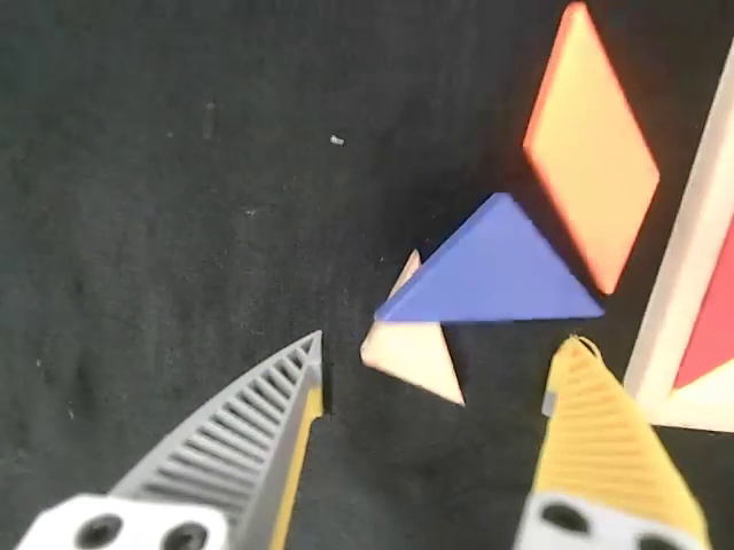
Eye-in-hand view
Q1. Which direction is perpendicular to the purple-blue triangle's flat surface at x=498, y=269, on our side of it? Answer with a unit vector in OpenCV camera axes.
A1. x=0.09, y=0.27, z=-0.96

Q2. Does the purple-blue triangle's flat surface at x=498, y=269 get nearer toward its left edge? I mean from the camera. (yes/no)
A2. yes

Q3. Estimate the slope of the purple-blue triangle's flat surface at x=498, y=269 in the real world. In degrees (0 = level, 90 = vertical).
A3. 6°

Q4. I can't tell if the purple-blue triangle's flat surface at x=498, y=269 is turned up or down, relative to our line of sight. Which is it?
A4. down

